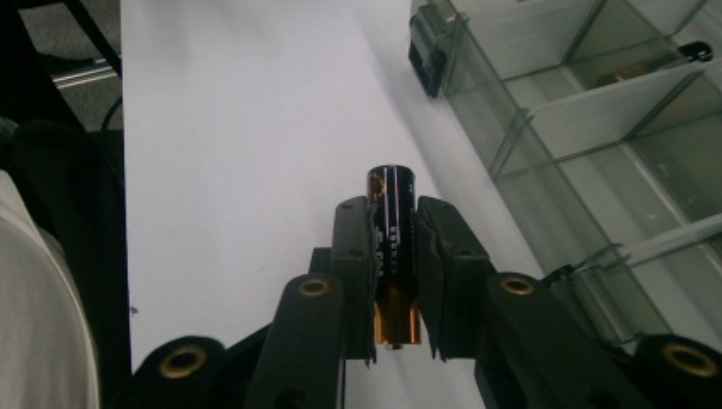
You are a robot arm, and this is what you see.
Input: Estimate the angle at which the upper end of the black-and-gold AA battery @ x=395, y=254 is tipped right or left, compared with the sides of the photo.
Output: 3° left
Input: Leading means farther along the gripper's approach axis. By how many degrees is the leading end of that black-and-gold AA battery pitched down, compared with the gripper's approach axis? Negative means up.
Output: -51
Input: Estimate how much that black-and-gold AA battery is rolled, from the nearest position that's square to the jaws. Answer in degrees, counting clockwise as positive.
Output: -2
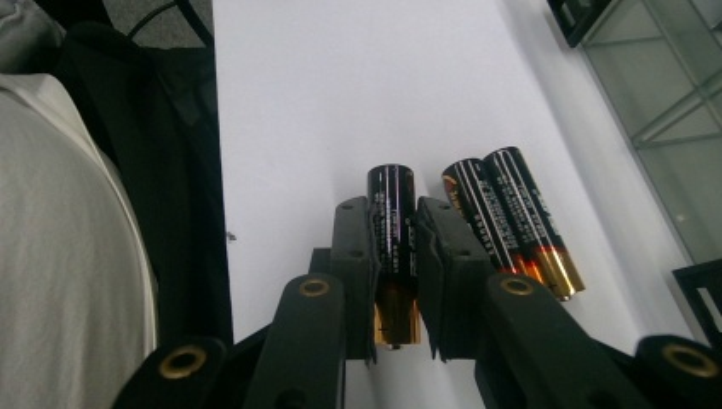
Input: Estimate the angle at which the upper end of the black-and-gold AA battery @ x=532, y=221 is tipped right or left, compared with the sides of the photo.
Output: 25° left
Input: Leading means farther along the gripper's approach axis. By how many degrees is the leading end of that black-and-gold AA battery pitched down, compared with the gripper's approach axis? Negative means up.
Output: -48
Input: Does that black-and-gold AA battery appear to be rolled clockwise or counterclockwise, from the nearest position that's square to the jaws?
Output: Counterclockwise
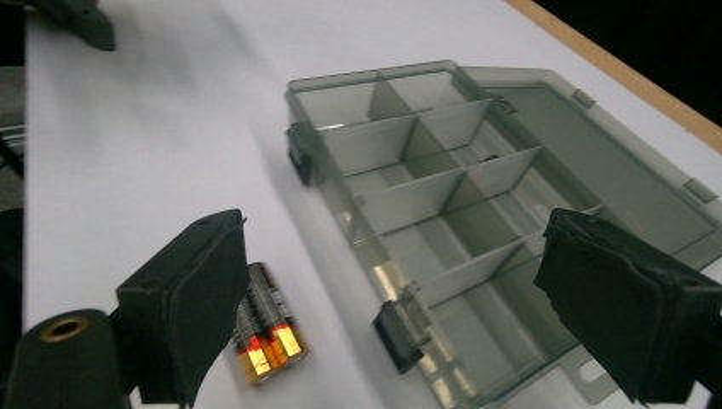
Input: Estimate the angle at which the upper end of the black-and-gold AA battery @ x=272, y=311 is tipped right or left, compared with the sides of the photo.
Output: 23° left
